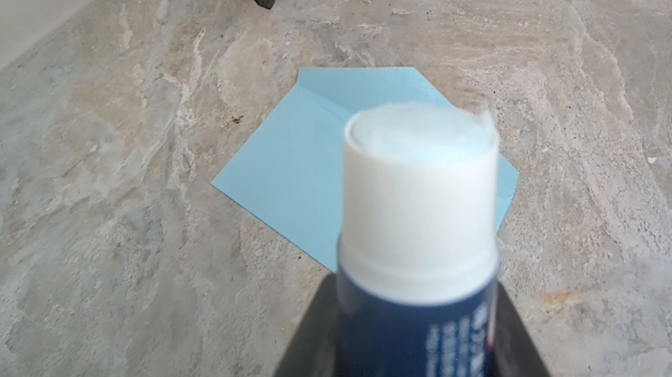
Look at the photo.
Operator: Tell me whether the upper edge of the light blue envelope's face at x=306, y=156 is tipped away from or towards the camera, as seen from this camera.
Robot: away
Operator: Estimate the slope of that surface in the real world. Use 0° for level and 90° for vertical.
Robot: 0 deg
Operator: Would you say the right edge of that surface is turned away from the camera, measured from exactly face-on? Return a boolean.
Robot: false
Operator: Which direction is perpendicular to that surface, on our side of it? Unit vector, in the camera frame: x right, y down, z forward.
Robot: (-0.21, -0.44, -0.87)
